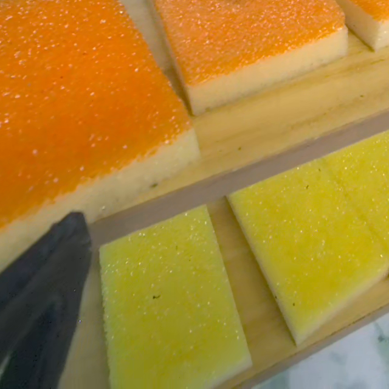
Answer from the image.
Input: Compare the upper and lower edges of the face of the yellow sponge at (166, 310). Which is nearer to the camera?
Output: lower
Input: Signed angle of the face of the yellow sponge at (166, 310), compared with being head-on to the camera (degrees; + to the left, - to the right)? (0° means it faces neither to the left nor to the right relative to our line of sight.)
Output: 12
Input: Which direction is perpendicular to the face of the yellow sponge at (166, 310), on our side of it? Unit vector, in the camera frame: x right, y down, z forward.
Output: x=-0.15, y=-0.55, z=-0.82
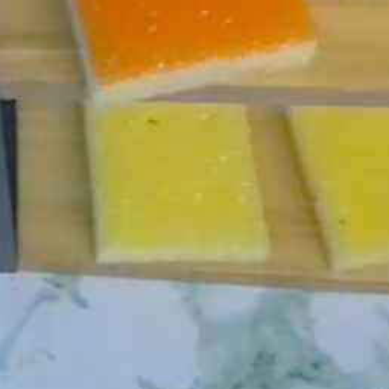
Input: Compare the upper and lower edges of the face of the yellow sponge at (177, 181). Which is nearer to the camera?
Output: lower
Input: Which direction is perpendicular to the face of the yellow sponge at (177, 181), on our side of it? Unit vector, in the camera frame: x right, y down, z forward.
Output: x=0.12, y=-0.32, z=-0.94
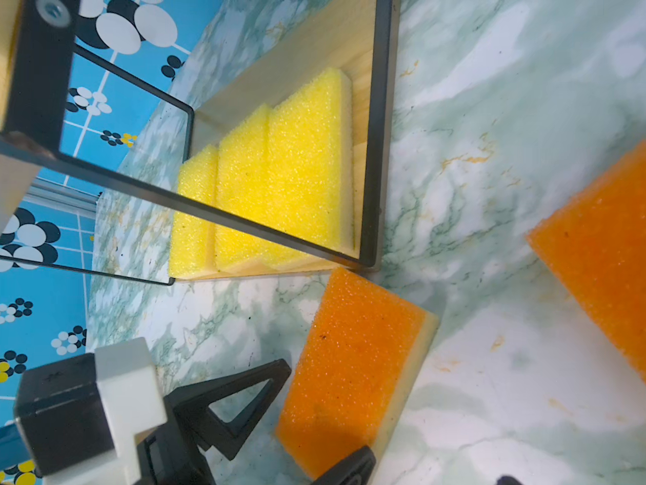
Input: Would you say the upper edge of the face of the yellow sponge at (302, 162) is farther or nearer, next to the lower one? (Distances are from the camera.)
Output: farther
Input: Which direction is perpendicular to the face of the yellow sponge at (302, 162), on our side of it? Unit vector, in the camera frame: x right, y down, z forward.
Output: x=-0.68, y=-0.24, z=-0.69
